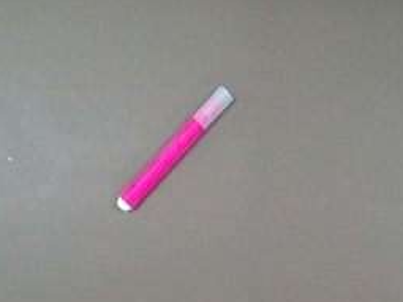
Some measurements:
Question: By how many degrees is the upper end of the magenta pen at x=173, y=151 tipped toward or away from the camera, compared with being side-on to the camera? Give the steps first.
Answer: Ends: upper x=228, y=92; lower x=120, y=209
Axis, lower to upper (right, down, forward): (0.69, -0.72, 0.11)
Result: 5 degrees away from the camera

